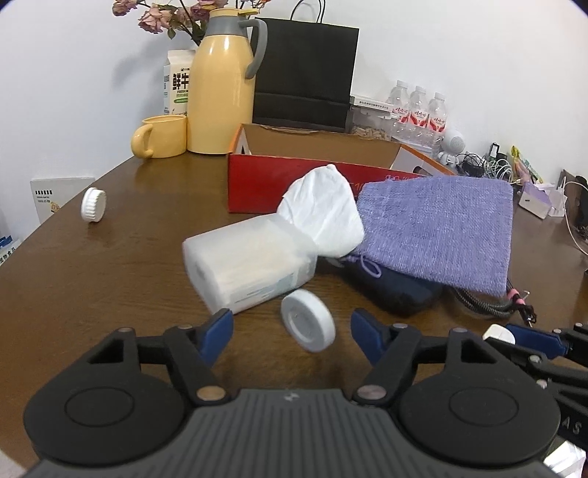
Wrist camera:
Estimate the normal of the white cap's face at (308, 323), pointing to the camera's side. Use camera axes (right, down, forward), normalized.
(-0.69, 0.32, -0.65)

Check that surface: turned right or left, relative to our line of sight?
Left

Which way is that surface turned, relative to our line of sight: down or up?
Down

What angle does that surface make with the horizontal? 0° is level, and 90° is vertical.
90 degrees

